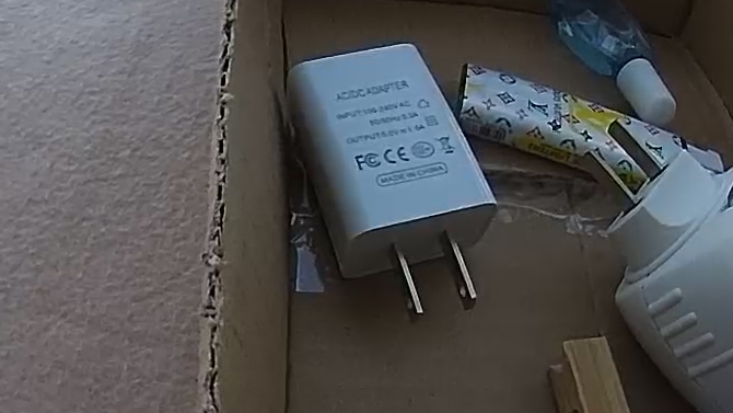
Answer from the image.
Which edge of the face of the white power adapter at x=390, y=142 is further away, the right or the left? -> right
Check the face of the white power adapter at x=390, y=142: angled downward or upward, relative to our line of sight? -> up
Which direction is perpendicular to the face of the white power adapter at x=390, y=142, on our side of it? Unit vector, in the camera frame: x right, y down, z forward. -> [0.13, -0.49, -0.86]
